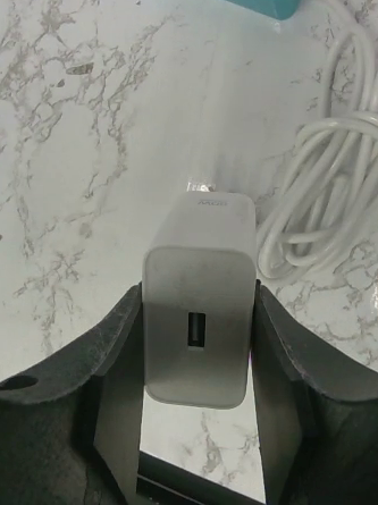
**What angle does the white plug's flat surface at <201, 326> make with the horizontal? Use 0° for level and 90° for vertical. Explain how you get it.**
Normal (right, down, forward): (-0.13, 0.37, -0.92)
Up: (-0.33, 0.09, -0.94)
Result: 20 degrees

